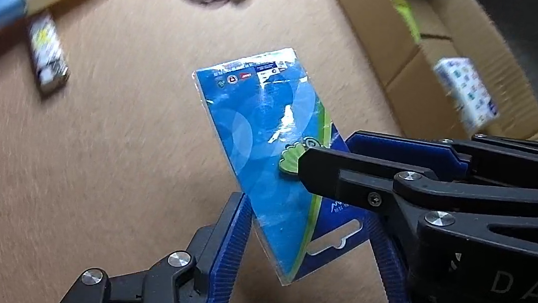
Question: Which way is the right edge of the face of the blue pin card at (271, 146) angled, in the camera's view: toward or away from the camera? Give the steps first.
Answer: Normal (right, down, forward): (0.14, -0.32, -0.93)
Result: Away

